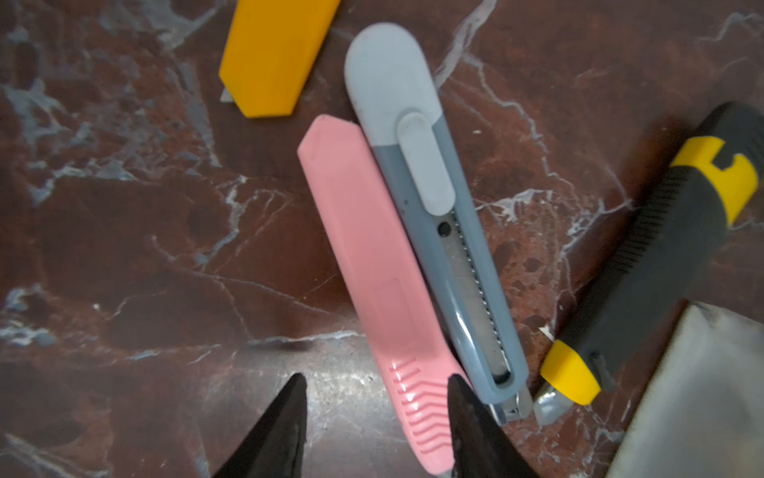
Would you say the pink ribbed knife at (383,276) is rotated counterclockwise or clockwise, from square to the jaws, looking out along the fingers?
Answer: CCW
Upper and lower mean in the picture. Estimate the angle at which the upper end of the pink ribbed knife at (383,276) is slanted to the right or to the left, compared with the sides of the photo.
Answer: left by 19°
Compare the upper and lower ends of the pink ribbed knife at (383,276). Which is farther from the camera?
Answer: lower
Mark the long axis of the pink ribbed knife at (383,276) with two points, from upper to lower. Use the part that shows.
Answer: (327,113) and (449,470)
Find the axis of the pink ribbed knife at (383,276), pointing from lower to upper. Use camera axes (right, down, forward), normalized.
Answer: (-0.33, -0.92, -0.19)
